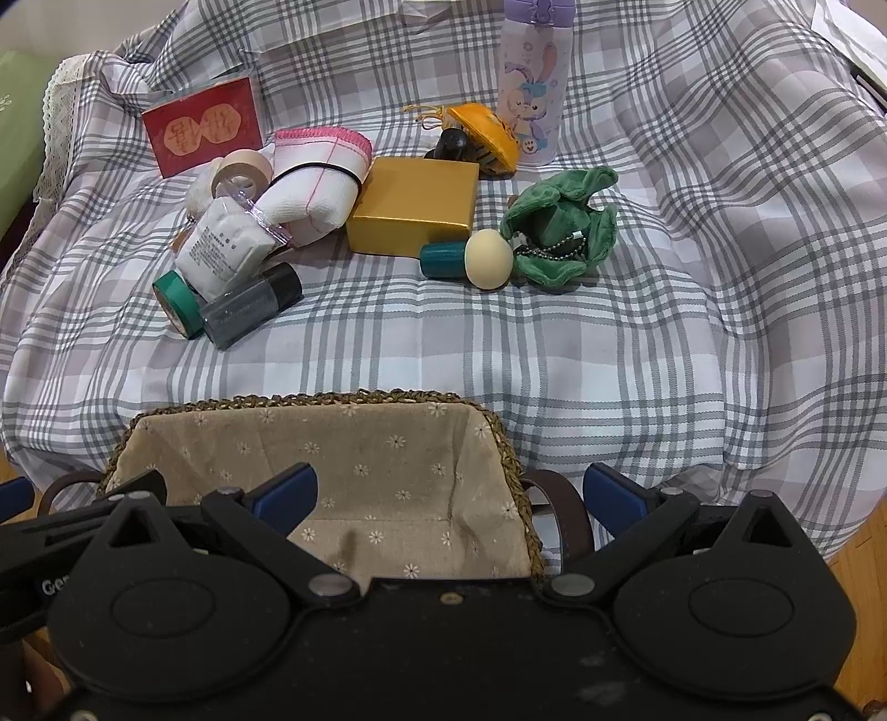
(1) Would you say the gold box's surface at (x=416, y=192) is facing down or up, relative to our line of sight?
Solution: up
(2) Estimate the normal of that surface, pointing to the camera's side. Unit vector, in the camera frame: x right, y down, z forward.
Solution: [0.02, -0.53, -0.85]
